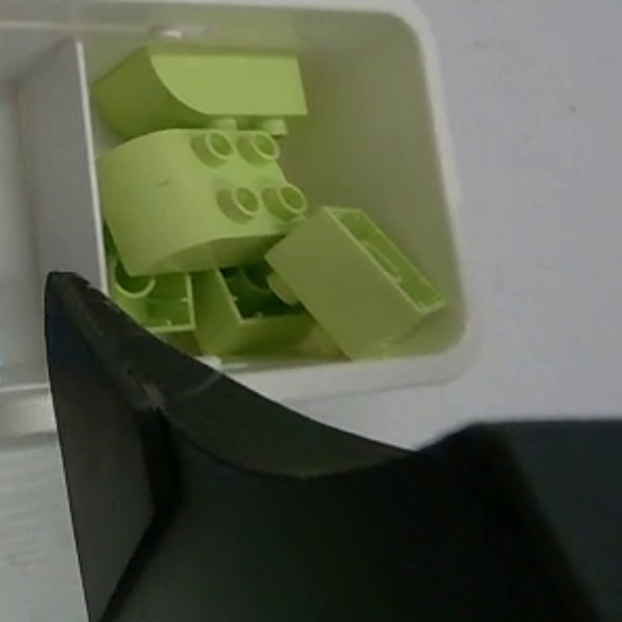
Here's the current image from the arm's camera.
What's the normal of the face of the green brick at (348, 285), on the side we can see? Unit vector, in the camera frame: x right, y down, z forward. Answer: [-0.30, 0.09, -0.95]
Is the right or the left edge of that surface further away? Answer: left
